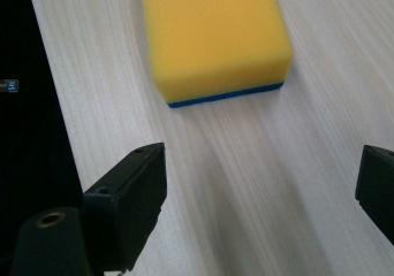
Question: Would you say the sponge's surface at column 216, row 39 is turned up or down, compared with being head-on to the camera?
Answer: Up

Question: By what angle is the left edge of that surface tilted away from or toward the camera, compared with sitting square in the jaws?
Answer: 0°

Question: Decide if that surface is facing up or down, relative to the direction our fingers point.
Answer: Up

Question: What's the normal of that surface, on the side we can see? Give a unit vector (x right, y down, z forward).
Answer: (-0.14, -0.23, -0.96)

